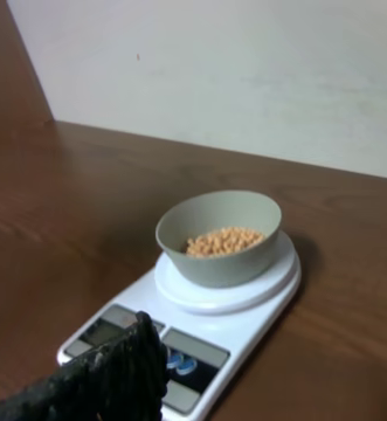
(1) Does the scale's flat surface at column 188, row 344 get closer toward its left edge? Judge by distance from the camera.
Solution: No
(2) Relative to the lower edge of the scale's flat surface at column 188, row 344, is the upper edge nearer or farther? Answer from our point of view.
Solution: Farther
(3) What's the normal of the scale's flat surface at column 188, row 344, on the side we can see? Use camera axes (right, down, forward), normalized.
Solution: x=-0.26, y=-0.81, z=-0.53
